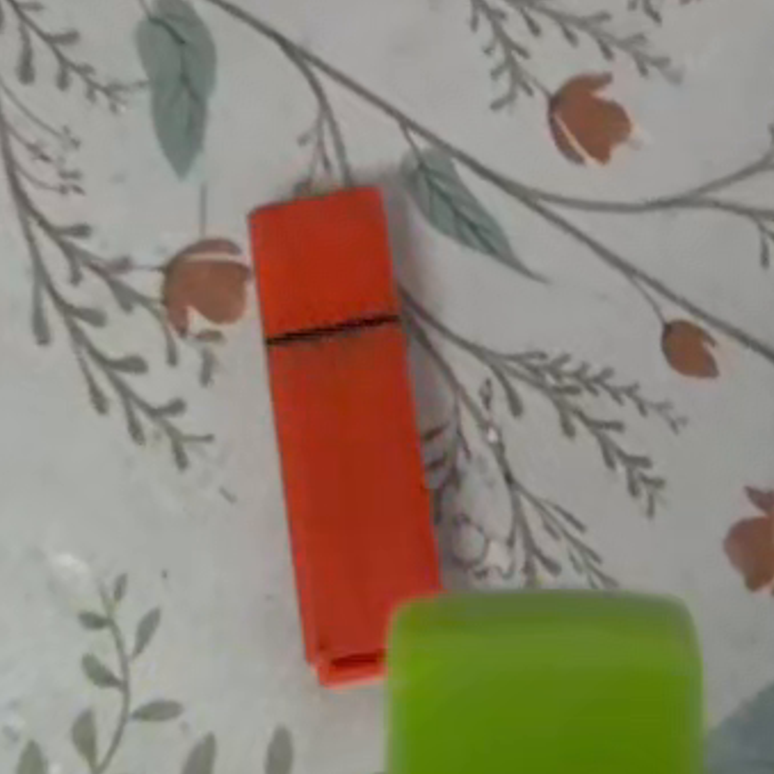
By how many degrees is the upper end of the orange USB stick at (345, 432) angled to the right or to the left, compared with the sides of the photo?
6 degrees left.

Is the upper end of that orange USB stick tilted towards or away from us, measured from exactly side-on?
Away.

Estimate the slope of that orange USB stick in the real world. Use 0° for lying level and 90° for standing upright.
0 degrees.

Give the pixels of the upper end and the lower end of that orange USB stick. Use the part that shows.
(320, 191) and (371, 680)

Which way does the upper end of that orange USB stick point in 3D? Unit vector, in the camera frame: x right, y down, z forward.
x=-0.12, y=-0.98, z=0.19

